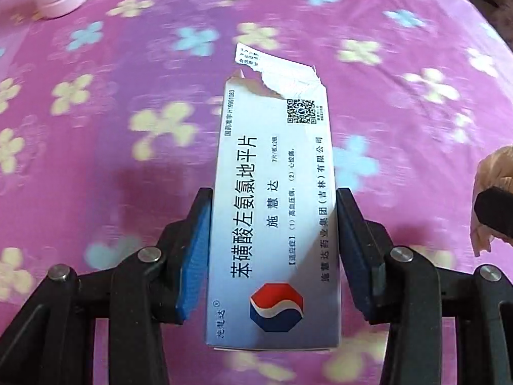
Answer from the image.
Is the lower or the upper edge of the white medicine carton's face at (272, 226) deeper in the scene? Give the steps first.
Normal (right, down, forward): (0.02, -0.30, -0.95)
Result: the upper edge

